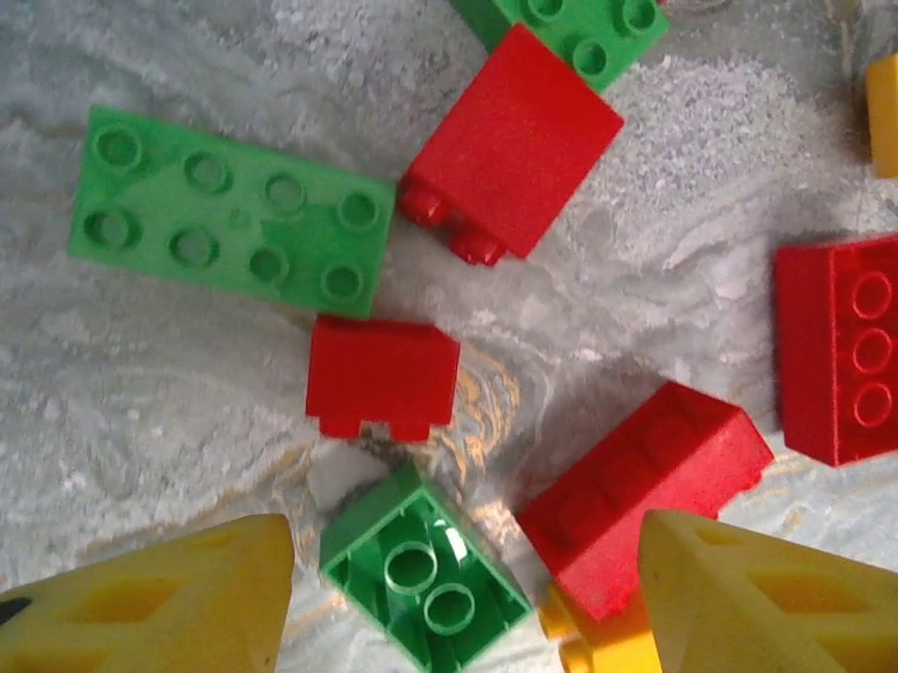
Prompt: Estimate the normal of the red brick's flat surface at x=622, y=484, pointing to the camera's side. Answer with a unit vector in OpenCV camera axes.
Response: (-0.61, -0.75, -0.26)

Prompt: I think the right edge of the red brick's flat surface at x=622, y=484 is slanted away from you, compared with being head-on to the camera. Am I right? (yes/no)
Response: no

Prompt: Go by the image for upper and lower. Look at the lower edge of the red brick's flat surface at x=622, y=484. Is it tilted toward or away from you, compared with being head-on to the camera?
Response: toward

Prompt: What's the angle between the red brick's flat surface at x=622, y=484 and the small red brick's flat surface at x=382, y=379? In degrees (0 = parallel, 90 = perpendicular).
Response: 89 degrees

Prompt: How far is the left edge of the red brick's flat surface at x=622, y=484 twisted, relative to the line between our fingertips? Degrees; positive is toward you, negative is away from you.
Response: -37

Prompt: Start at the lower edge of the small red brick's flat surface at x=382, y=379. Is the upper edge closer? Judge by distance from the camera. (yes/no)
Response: yes

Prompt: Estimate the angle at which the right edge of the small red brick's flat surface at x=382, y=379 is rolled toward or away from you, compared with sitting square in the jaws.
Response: away by 12 degrees

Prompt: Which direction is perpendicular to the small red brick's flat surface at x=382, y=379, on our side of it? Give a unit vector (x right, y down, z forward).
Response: (0.18, 0.16, -0.97)

